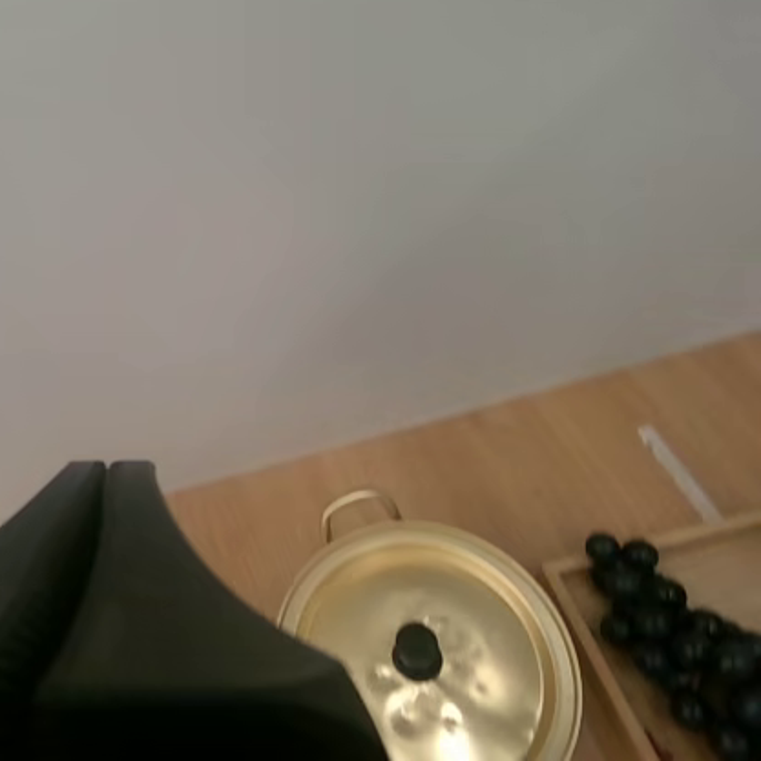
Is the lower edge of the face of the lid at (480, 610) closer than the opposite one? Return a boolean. true
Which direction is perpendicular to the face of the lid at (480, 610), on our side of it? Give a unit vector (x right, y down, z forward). [-0.02, -0.65, -0.76]
